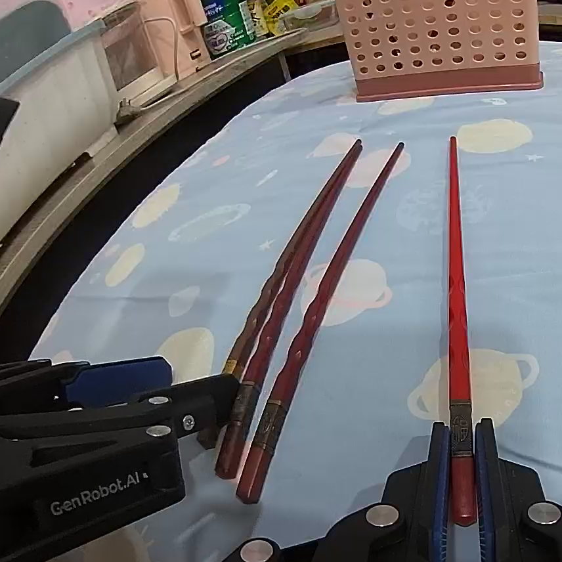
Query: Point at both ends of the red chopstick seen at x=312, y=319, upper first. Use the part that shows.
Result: x=402, y=143 and x=245, y=503
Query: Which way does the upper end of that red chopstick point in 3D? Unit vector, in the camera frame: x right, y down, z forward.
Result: [0.40, -0.71, 0.58]
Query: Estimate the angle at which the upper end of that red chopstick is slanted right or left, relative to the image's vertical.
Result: Right by 23°.
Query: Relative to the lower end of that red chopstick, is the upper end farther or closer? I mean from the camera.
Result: Farther.
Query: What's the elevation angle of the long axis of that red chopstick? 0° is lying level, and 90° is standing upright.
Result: 0°.
